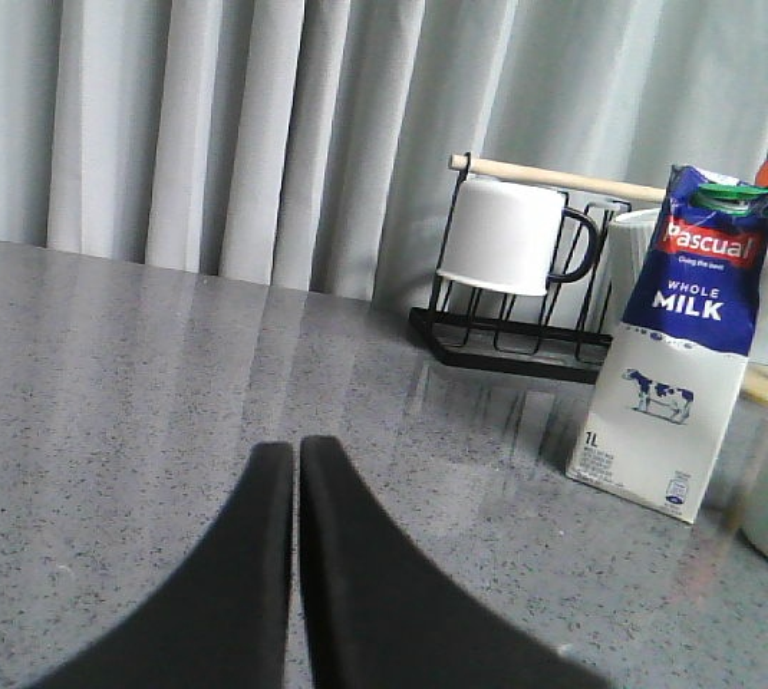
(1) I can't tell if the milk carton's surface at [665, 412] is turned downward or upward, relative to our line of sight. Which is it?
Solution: Down
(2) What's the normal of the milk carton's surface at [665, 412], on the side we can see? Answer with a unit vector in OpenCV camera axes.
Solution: x=-0.38, y=0.25, z=-0.89
